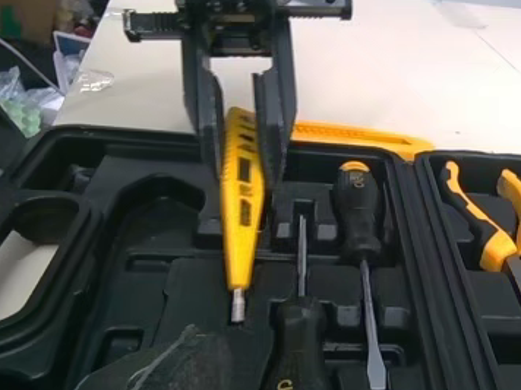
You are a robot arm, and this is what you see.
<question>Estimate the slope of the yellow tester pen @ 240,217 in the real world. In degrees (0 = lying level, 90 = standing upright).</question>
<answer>14°</answer>
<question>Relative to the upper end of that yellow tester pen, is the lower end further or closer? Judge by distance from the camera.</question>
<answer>closer</answer>
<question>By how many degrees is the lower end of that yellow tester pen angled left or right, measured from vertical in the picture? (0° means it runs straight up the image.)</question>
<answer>2° left</answer>
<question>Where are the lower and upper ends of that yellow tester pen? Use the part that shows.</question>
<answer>237,322 and 244,109</answer>
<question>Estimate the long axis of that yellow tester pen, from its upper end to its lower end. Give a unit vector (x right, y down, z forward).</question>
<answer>x=-0.02, y=0.70, z=-0.71</answer>
